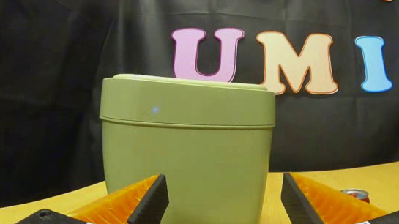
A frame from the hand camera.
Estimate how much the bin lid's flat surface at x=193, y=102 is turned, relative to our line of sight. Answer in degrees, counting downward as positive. 3
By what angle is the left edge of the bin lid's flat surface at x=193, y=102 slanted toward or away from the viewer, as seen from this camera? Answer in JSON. {"direction": "toward", "degrees": 13}
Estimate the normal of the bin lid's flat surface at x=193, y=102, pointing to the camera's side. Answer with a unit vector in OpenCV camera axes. x=0.25, y=0.09, z=-0.96
